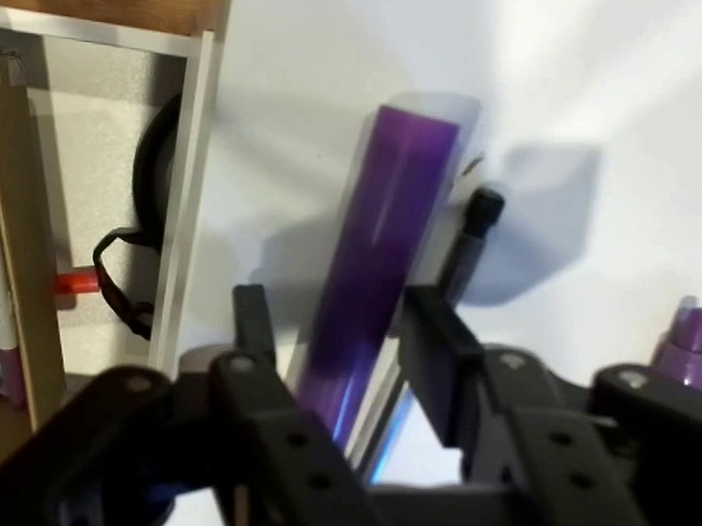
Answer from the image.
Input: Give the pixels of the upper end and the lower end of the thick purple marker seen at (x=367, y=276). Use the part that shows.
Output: (x=422, y=115) and (x=313, y=434)
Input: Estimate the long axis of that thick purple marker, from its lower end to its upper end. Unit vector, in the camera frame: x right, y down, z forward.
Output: x=0.30, y=-0.93, z=-0.21
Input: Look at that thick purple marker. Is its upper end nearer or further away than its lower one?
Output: Nearer
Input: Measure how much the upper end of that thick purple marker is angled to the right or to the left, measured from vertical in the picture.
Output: 19° to the right
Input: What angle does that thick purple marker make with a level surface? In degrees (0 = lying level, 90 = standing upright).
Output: 0°
